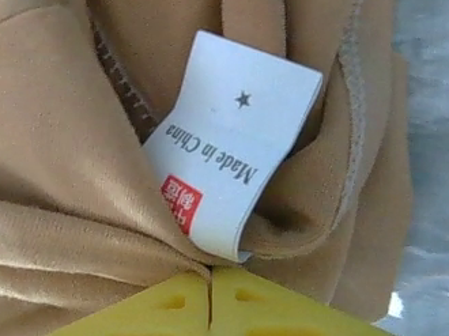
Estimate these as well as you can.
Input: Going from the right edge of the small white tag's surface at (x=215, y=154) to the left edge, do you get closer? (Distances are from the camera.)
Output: nope
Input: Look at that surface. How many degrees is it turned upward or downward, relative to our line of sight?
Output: upward by 13°
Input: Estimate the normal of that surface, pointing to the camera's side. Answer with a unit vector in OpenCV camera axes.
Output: x=-0.36, y=-0.18, z=-0.92
